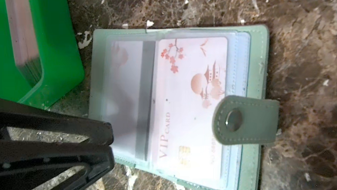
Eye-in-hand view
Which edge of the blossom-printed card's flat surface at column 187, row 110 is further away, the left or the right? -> left
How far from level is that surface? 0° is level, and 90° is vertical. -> 1 degree
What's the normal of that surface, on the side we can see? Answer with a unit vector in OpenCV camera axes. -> x=-0.63, y=0.00, z=-0.78
